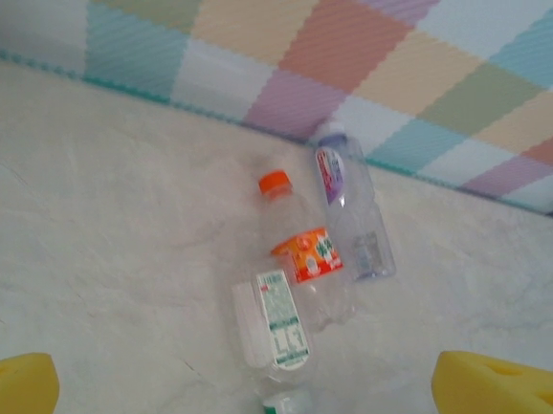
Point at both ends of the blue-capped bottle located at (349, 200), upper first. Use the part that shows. (328, 120) and (369, 279)
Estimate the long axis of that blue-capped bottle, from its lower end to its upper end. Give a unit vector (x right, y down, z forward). [-0.20, -0.94, 0.28]
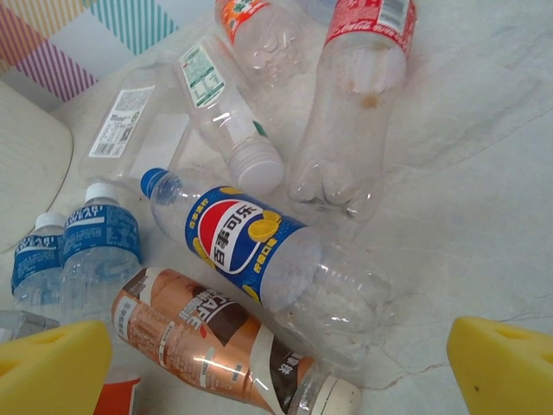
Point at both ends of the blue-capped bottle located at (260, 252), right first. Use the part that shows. (379, 334) and (146, 172)
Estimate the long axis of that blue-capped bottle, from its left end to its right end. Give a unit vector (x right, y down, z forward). [0.71, 0.40, -0.58]
